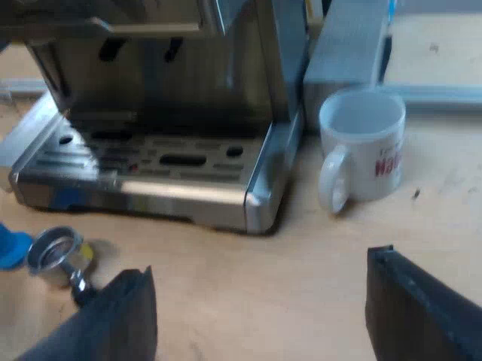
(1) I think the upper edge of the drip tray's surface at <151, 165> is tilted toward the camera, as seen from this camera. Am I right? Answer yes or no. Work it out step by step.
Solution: Normal (right, down, forward): x=-0.19, y=-0.69, z=-0.70
Result: No.
